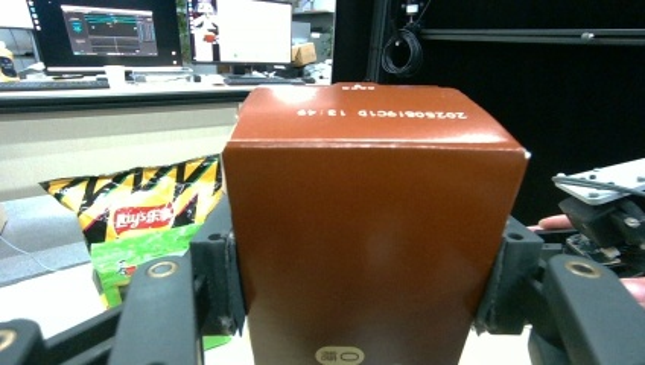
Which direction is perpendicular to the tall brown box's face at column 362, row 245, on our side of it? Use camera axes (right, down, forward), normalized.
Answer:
[0.01, 0.47, -0.88]
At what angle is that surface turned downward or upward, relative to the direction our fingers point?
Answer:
11 degrees down.
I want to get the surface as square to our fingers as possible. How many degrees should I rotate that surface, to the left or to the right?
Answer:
Turn it 1 degree left.
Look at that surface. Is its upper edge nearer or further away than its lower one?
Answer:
Nearer.
